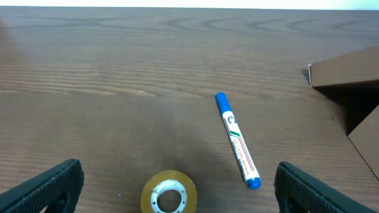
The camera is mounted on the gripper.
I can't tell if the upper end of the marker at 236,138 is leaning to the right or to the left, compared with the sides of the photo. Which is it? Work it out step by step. Ends: upper 219,92; lower 255,189
Result: to the left
